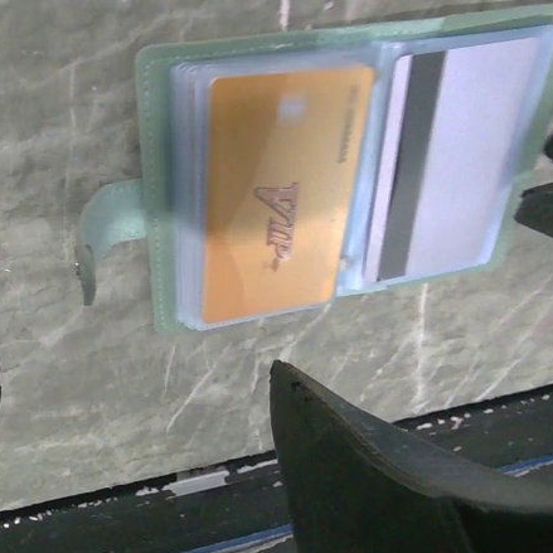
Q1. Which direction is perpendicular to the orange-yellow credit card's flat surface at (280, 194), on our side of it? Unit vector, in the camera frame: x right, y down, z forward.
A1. (0.44, 0.49, -0.76)

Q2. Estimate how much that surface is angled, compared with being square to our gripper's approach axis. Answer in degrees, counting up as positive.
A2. 18

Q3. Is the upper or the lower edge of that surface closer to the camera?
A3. the upper edge

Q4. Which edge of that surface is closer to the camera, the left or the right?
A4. the left edge

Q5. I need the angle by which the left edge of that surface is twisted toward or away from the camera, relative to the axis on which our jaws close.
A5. 16° toward the camera

